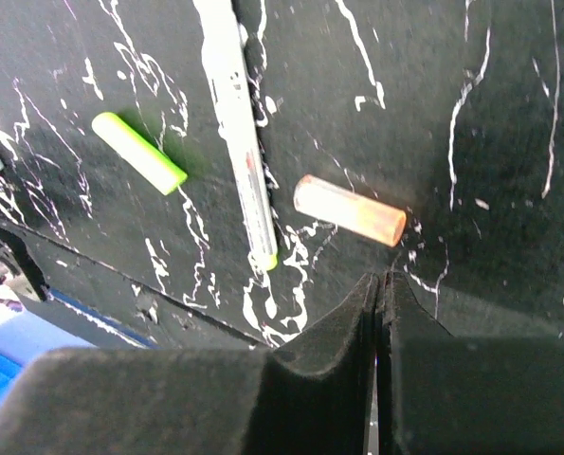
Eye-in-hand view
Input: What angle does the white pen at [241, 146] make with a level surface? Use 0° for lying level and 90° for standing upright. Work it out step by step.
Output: Ends: lower [269, 271]; upper [210, 0]
Axis, upper to lower (right, down, forward): x=0.15, y=0.84, z=0.53
Up: x=-0.58, y=0.53, z=-0.62
Result: 2 degrees.
